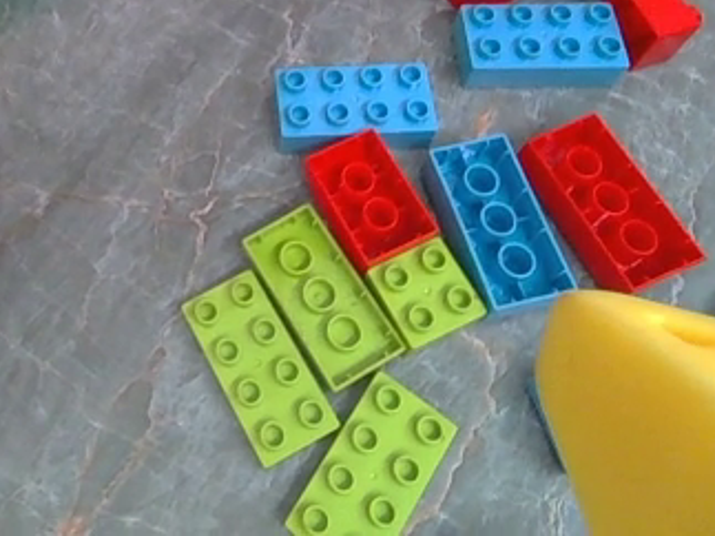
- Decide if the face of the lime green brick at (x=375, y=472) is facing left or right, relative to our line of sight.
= Right
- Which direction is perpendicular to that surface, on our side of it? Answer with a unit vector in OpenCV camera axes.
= [0.13, -0.24, -0.96]
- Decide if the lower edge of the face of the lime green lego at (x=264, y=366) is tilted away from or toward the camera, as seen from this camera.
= Toward
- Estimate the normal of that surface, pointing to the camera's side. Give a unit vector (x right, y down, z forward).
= [0.12, -0.25, -0.96]
